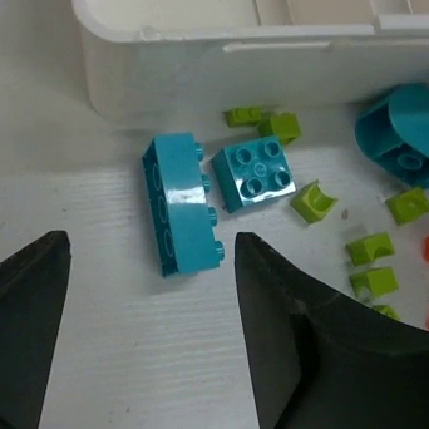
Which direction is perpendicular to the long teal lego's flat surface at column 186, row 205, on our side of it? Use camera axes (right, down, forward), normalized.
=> [0.30, -0.20, -0.93]
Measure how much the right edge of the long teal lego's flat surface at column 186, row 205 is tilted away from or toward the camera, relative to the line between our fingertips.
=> Away from the camera by 14°.
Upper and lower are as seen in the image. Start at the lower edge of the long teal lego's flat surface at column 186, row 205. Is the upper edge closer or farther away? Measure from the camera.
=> Farther away.
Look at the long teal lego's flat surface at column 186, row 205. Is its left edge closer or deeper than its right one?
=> Closer.
